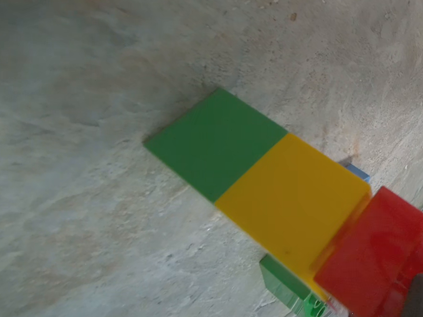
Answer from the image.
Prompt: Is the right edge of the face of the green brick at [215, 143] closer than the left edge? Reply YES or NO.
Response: YES

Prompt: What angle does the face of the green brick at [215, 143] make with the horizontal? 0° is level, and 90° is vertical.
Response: 87 deg

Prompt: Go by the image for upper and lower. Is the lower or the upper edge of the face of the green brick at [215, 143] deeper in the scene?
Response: upper

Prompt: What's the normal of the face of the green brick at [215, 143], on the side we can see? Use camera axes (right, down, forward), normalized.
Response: [-0.41, -0.51, -0.76]

